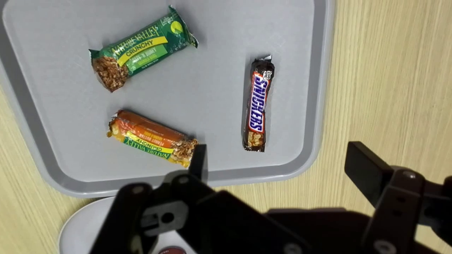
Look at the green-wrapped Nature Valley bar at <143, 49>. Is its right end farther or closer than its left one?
Closer.
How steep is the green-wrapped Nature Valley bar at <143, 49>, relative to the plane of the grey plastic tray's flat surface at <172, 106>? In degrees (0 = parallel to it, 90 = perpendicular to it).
2°.
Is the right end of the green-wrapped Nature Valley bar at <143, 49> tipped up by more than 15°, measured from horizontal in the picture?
Yep.
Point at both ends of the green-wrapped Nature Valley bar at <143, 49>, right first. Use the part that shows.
<187, 22> and <96, 76>
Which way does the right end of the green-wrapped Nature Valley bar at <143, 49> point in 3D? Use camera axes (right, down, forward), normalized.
[0.88, -0.44, -0.17]
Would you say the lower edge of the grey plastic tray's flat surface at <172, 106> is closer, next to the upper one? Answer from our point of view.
Nope.
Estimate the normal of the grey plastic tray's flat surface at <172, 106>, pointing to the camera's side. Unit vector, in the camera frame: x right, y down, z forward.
[0.08, 0.42, -0.91]
